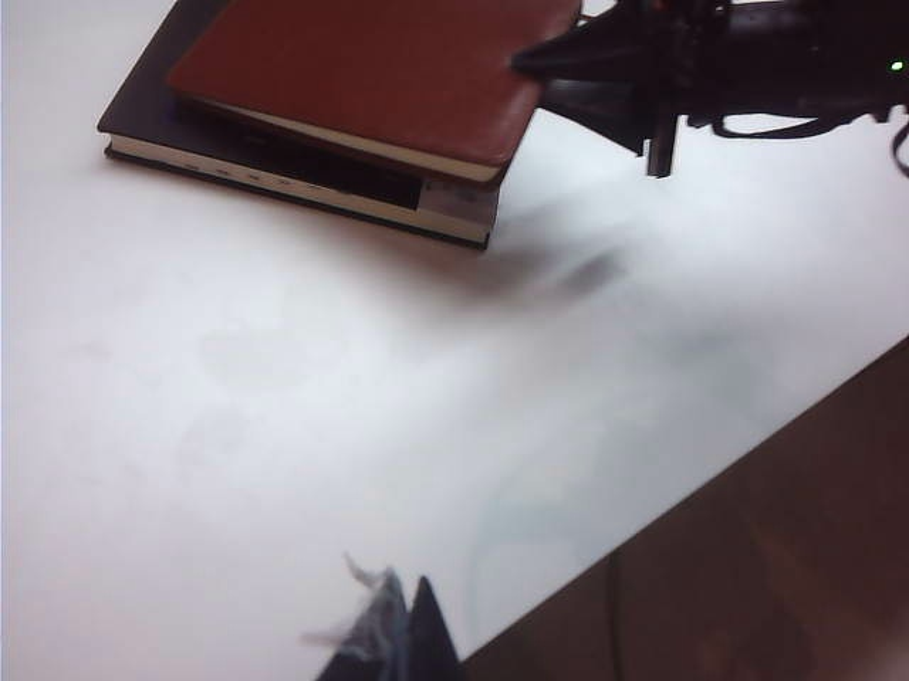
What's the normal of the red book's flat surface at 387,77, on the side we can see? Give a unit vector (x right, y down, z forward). x=-0.12, y=-0.45, z=-0.88
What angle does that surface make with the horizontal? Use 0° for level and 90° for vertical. 19 degrees
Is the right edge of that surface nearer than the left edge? Yes
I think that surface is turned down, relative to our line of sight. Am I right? No
